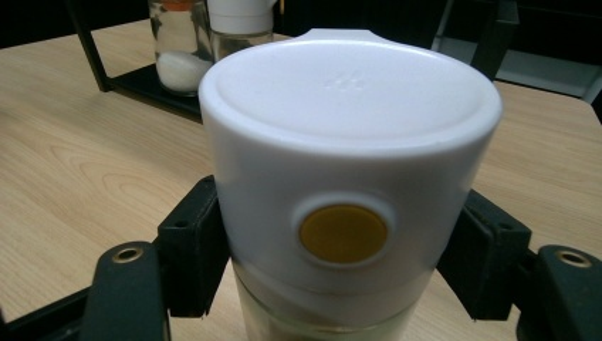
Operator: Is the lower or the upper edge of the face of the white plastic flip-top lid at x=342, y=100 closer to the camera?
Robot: Lower.
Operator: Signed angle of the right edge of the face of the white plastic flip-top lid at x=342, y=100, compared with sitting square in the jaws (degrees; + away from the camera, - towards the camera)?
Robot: 0
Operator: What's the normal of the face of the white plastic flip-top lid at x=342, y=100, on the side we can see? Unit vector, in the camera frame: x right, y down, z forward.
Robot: (0.00, -0.74, -0.67)
